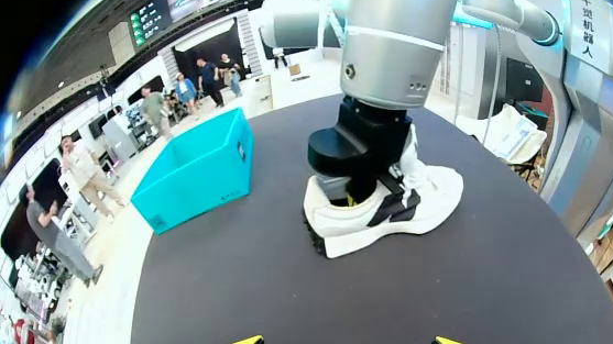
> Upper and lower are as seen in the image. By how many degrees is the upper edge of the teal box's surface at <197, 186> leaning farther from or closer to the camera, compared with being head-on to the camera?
closer to the camera by 35°
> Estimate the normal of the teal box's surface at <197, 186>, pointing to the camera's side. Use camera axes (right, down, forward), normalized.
x=0.18, y=0.52, z=-0.83
